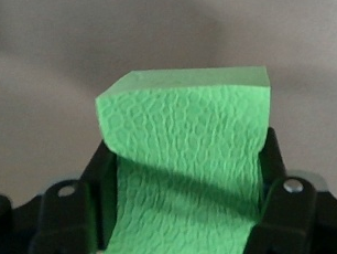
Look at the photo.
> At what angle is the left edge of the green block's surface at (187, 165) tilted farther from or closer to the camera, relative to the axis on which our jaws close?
2 degrees farther.
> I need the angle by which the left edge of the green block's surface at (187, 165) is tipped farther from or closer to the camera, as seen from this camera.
6 degrees farther.
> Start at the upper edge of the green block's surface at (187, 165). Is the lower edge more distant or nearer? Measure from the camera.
More distant.
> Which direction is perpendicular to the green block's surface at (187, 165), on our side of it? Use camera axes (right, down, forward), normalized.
(-0.14, 0.26, -0.96)
